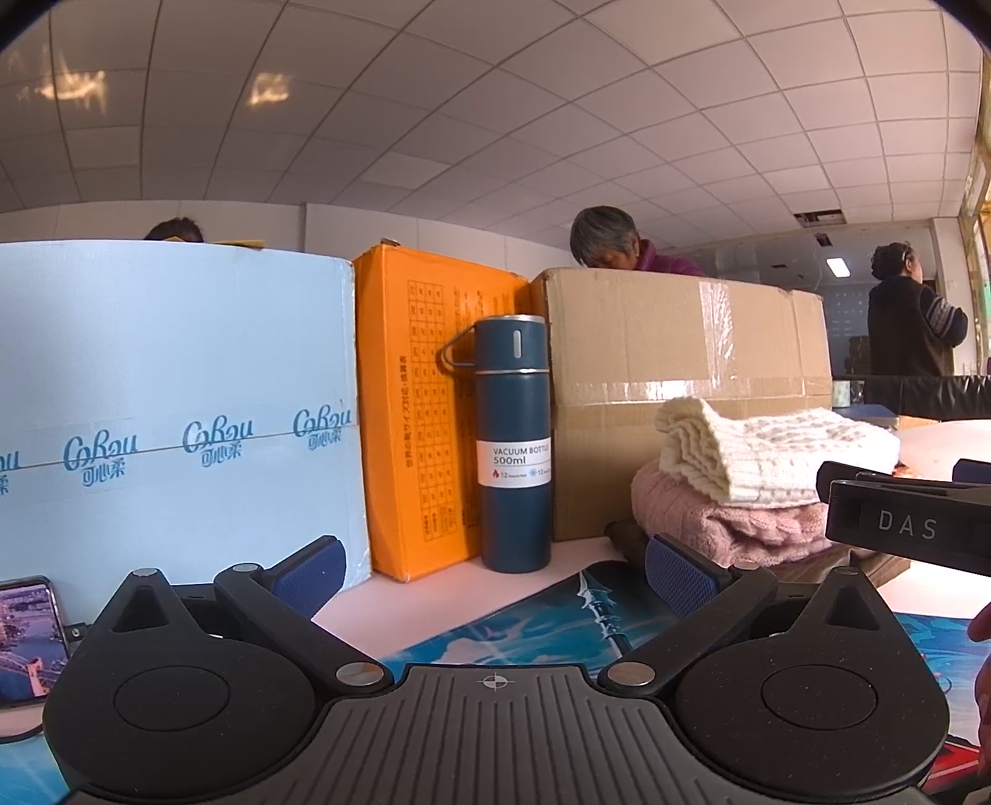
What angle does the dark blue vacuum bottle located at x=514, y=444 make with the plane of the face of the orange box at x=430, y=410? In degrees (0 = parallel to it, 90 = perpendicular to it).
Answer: 2°
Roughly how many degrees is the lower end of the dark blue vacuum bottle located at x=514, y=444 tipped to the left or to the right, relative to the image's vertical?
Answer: 2° to the right
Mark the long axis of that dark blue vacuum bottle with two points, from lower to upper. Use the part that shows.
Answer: x=518, y=572 and x=509, y=315
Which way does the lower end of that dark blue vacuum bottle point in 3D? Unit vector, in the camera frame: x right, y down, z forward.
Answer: (0.04, 1.00, 0.03)
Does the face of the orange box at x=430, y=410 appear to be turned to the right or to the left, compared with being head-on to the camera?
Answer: to the right
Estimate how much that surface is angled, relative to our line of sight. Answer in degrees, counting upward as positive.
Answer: 2
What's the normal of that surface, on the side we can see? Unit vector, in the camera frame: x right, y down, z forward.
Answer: (0.74, -0.04, -0.67)
